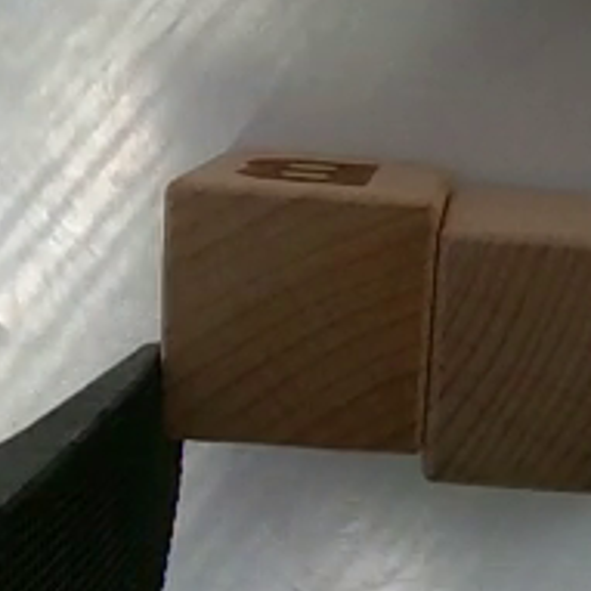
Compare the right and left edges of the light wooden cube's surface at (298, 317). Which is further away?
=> left
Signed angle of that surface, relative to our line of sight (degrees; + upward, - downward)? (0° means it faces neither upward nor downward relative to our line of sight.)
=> -15
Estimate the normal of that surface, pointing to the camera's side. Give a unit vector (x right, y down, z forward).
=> [-0.15, 0.25, -0.96]
